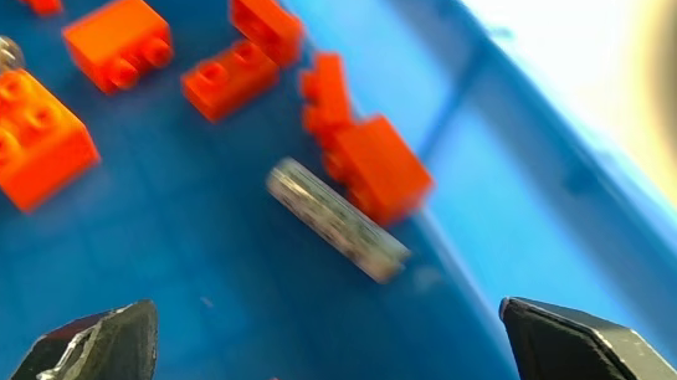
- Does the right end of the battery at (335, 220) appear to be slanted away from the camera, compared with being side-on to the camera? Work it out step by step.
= Ends: right (398, 274); left (273, 168)
Axis, left to right (right, down, forward): [0.75, 0.61, -0.26]
Result: No.
